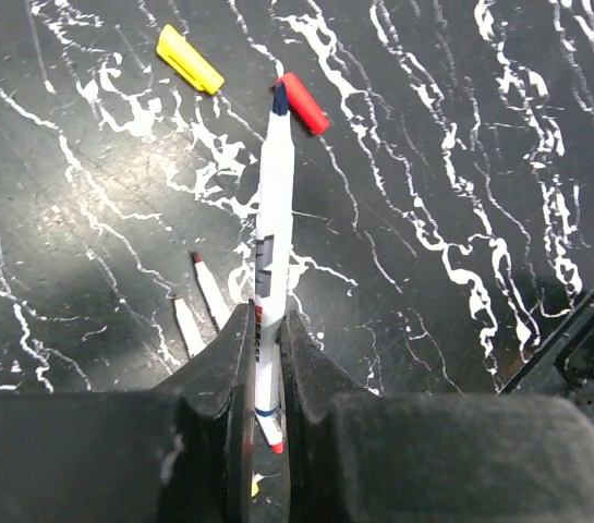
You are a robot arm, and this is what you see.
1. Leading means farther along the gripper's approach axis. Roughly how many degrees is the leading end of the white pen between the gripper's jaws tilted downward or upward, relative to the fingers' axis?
upward by 74°
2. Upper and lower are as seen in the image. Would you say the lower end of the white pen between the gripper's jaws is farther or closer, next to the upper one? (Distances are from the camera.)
farther
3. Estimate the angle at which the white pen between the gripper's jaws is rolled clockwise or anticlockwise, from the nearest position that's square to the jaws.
clockwise by 3°
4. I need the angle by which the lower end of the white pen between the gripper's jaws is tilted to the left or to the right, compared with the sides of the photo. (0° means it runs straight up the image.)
to the left by 3°
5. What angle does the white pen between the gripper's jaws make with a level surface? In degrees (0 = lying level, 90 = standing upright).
31°
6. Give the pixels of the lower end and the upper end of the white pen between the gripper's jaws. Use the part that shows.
[262, 452] and [283, 82]
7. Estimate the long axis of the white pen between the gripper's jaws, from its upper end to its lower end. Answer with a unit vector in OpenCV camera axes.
(-0.08, 0.83, 0.56)
